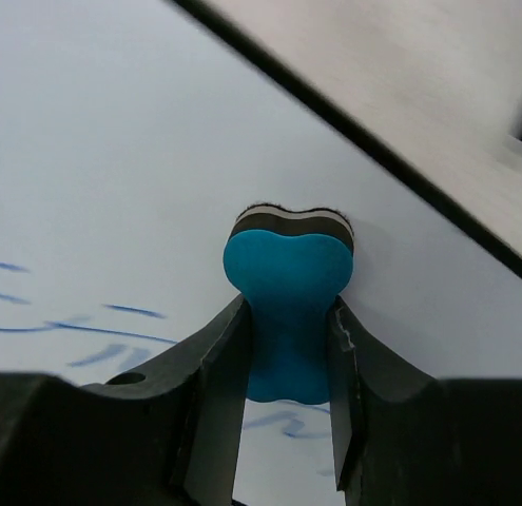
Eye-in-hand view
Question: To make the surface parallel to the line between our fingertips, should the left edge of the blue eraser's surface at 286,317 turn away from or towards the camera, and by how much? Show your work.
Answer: Normal (right, down, forward): x=-0.15, y=0.44, z=-0.88
Line between the fingertips: x=0.99, y=0.01, z=-0.11
Result: turn it towards the camera by 3 degrees

